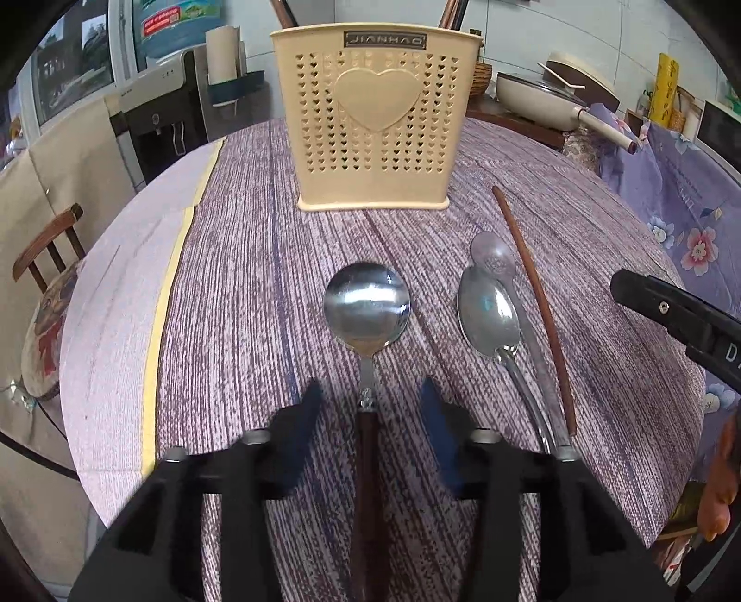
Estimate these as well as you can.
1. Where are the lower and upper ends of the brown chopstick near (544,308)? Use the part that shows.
(572,436) and (493,186)
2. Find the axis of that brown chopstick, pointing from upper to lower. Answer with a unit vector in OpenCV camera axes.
[-0.10, 0.77, -0.63]
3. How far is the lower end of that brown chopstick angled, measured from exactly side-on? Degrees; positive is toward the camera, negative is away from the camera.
43
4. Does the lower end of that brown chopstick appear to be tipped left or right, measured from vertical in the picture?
right
